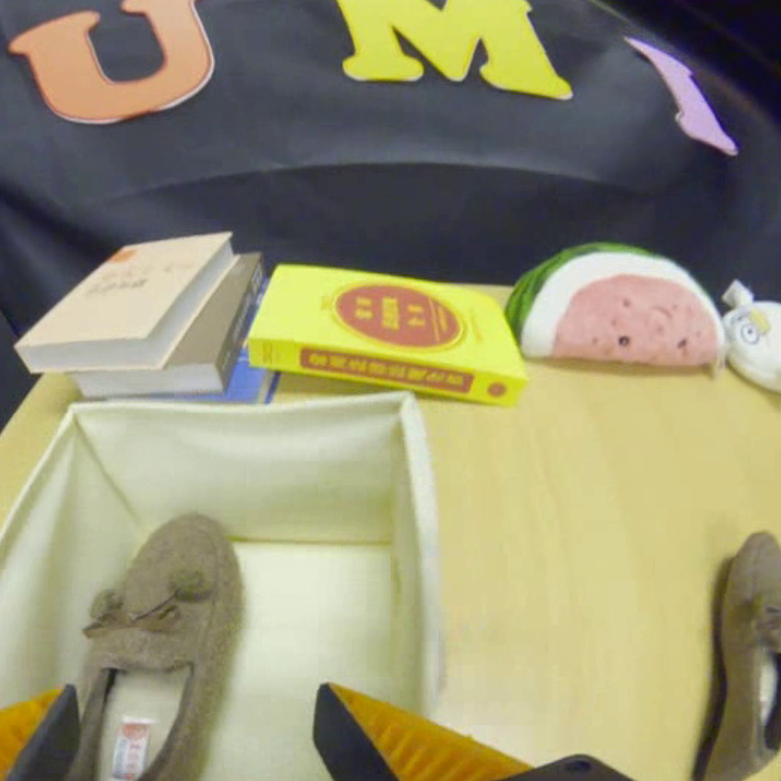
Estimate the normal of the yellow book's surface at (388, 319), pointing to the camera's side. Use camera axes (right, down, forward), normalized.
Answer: [0.19, -0.73, -0.65]
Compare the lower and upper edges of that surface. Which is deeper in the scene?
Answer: the upper edge
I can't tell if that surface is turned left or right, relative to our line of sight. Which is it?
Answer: right
